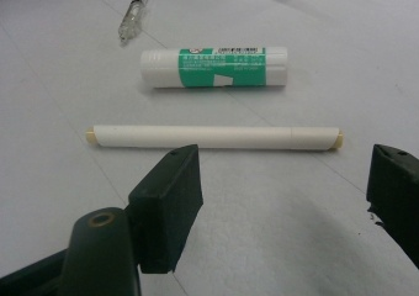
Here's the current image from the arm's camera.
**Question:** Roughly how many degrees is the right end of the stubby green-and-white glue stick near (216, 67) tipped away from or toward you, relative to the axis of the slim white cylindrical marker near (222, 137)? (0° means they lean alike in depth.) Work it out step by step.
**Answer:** Ends: right (287, 64); left (141, 70)
Axis, left to right (right, down, forward): x=0.97, y=-0.03, z=-0.23
Other ends: right (342, 139); left (86, 136)
Other axis, left to right: x=0.97, y=0.01, z=-0.23
Result: away by 1 degree

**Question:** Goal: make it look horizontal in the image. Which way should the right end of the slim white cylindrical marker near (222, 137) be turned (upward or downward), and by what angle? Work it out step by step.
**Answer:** Ends: right (342, 139); left (86, 136)
Result: turn it up by 1 degree

